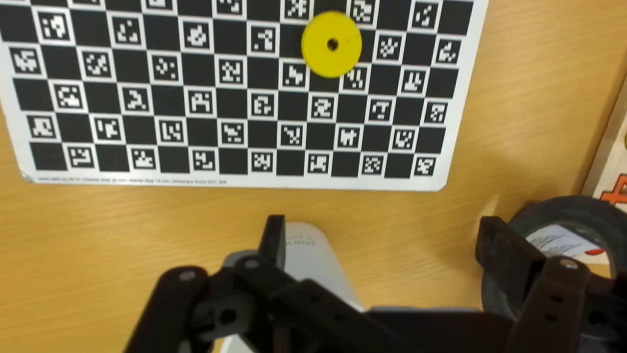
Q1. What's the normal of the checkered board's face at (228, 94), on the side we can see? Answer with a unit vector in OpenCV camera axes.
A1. (0.08, 0.40, -0.91)

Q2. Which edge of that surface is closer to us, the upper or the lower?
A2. The upper edge

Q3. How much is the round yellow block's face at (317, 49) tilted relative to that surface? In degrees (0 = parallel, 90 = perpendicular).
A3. 1 degree

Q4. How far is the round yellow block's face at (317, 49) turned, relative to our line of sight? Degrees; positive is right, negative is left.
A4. 5

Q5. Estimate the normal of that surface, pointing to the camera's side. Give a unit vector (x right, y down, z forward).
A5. (0.08, 0.38, -0.92)

